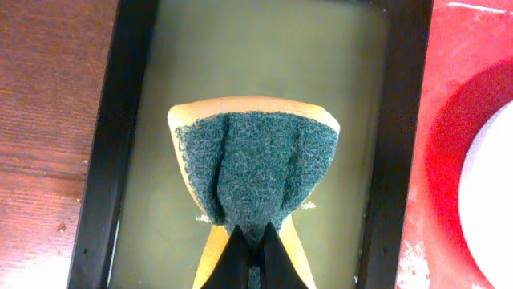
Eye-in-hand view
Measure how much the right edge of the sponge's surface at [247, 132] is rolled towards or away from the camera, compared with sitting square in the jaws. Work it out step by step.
Normal (right, down, forward): x=0.13, y=0.15, z=-0.98
Line between the fingertips: x=1.00, y=0.01, z=0.00
Result: 8° away.
